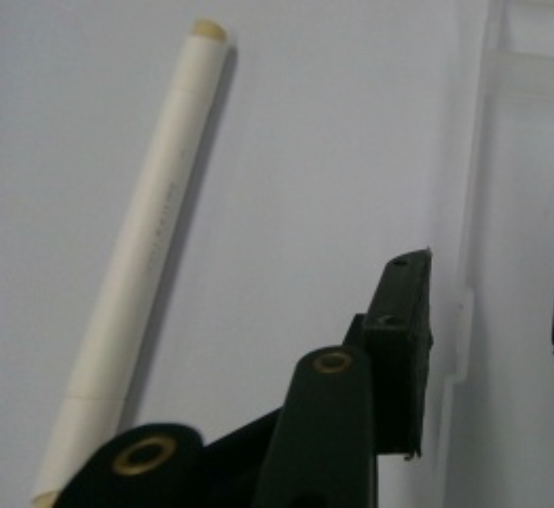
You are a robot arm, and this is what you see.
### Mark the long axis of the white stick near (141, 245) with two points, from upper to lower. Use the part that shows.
(212, 22) and (58, 504)

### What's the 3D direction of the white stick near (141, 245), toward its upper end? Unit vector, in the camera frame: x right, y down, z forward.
[0.20, -0.95, 0.25]

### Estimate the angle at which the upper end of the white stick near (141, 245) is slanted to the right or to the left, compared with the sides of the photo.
right by 18°

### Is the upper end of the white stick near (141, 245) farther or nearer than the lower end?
farther

